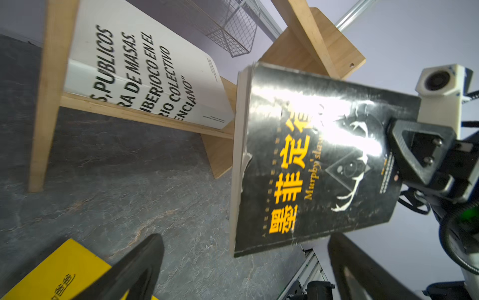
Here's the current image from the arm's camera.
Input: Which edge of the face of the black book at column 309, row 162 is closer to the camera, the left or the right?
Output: Left
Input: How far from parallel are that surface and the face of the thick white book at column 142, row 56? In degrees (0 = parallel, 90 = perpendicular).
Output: 52 degrees
